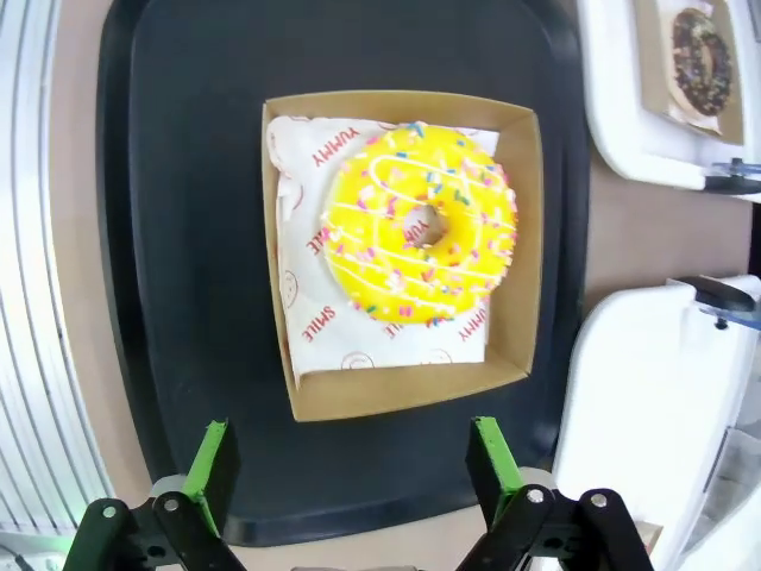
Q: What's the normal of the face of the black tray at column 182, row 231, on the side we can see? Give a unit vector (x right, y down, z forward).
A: [0.27, 0.20, -0.94]
